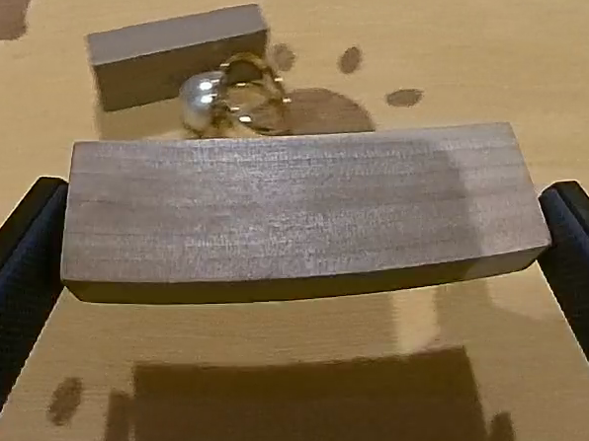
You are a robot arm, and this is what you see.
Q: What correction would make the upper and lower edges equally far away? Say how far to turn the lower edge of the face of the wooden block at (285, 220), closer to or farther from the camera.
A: Turn it farther from the camera by 24°.
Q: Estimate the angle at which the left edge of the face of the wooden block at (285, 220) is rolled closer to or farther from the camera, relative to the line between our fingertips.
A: Closer by 2°.
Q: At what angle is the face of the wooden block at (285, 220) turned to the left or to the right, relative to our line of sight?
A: Right by 2°.
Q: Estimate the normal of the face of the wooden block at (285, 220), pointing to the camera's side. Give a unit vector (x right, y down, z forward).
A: [0.04, -0.40, -0.91]
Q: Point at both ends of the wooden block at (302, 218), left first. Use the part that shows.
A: (60, 219) and (544, 195)
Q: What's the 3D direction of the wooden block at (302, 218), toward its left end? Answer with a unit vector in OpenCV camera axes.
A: [-1.00, 0.05, -0.07]
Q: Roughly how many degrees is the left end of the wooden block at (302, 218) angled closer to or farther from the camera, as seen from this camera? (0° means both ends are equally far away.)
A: Closer by 5°.
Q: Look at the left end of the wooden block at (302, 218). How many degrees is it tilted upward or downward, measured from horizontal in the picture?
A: Down by 3°.
